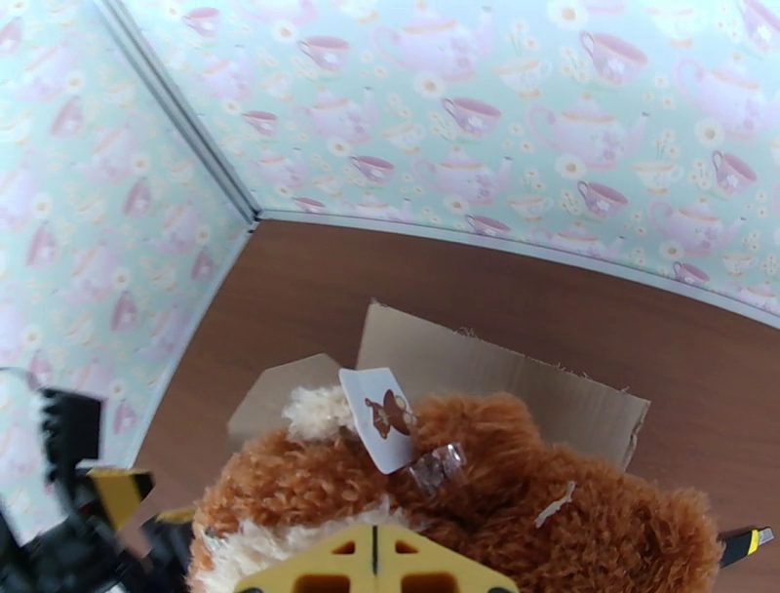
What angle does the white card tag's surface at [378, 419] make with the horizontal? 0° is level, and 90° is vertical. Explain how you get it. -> Normal (right, down, forward): (0.63, -0.63, -0.45)
Up: (-0.25, -0.53, -0.81)
Result: 57°.
